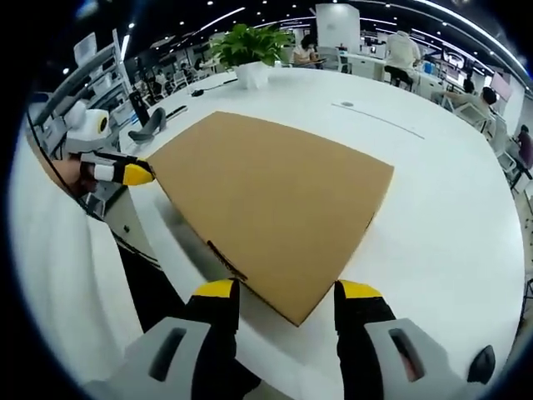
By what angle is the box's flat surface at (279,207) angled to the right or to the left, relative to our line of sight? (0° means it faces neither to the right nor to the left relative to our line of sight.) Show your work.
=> Normal (right, down, forward): [-0.18, -0.60, -0.78]
Result: 8° to the left.
